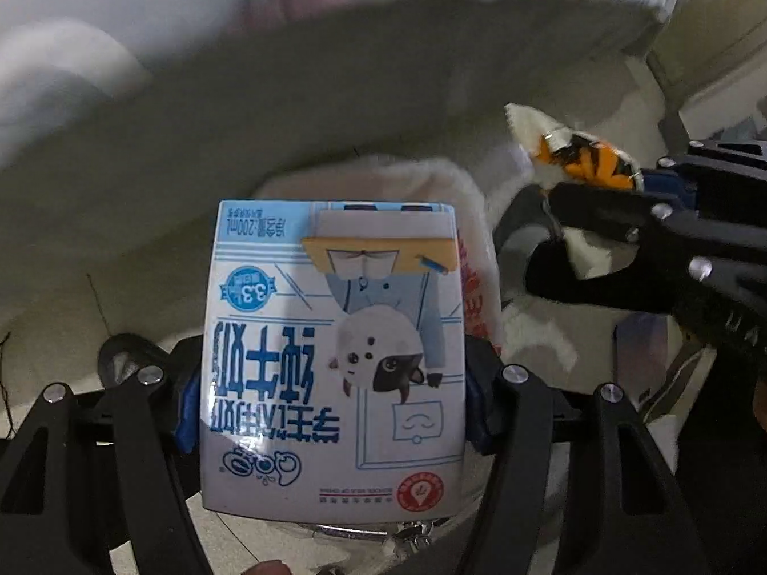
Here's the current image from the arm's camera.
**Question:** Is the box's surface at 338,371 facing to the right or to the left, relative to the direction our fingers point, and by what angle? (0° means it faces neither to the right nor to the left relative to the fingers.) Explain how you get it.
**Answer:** Normal (right, down, forward): x=0.13, y=-0.21, z=-0.97
Fingers: x=-0.15, y=-0.45, z=0.88
Result: 2 degrees left.

